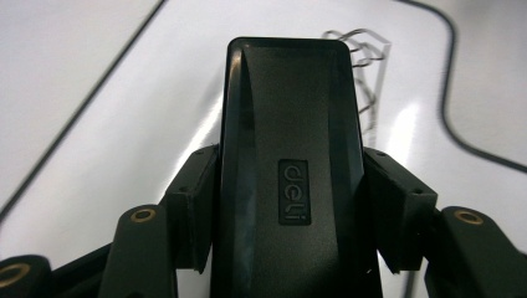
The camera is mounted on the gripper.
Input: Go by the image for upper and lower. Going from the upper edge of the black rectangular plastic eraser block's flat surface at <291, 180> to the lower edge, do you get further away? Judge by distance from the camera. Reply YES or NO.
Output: NO
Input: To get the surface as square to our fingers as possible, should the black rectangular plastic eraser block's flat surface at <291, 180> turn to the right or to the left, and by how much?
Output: Turn it 3 deg to the left
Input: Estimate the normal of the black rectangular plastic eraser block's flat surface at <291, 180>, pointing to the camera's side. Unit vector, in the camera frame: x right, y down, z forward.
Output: [0.04, -0.36, -0.93]
